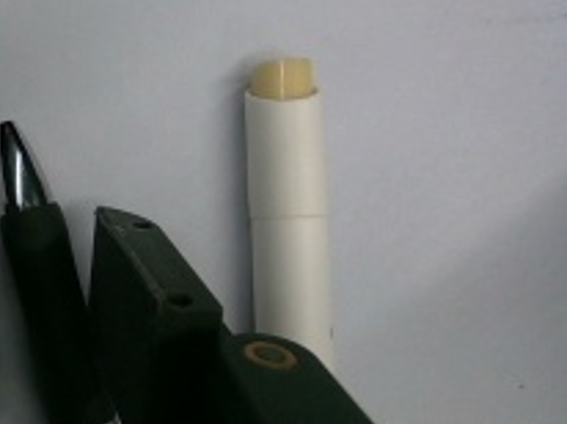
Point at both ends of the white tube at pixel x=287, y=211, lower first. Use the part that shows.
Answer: x=296, y=366 and x=277, y=57
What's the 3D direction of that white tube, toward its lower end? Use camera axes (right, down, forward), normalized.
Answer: (0.06, 1.00, 0.05)
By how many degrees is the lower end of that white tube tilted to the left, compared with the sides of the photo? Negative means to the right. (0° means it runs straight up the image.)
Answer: -4
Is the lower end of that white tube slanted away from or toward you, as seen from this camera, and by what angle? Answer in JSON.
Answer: {"direction": "away", "degrees": 3}
